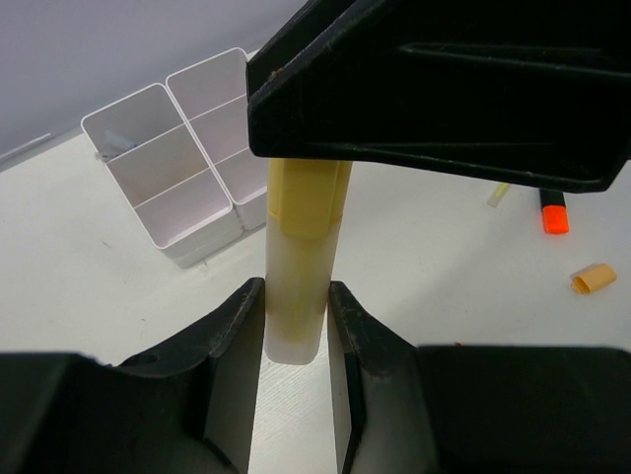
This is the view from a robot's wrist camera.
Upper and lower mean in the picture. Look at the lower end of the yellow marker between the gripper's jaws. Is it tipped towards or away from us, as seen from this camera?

away

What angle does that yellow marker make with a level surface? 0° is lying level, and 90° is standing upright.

60°

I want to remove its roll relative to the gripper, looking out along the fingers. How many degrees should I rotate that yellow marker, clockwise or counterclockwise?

turn it CCW by 6°

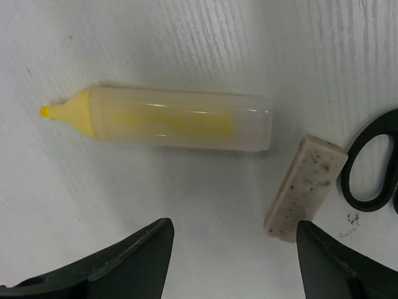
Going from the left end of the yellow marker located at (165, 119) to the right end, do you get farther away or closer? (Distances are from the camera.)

closer

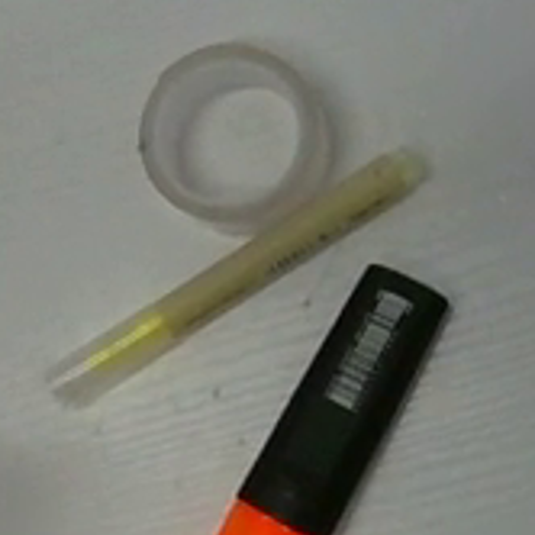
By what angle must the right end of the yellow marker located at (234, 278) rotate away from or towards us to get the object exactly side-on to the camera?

turn it away from us by 8°

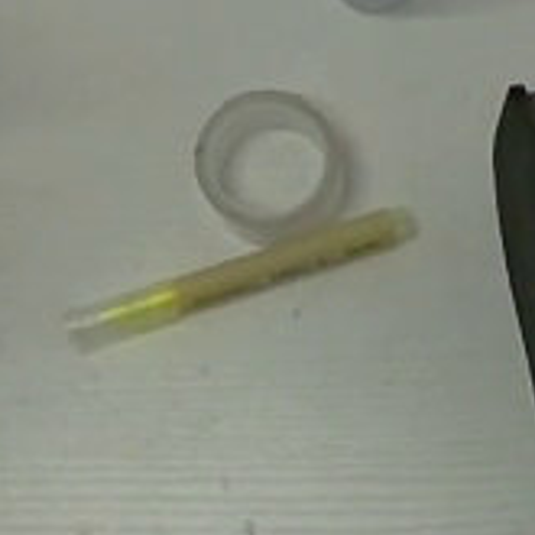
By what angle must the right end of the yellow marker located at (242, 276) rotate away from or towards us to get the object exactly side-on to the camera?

turn it away from us by 7°

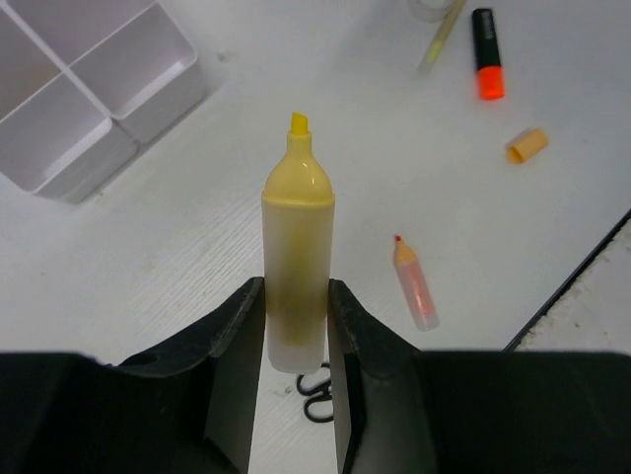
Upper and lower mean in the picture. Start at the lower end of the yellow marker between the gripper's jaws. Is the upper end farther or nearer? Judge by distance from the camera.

nearer

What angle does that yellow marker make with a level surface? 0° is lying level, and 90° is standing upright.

34°

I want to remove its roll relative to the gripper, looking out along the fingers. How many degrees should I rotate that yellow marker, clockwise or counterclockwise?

turn it CCW by 2°

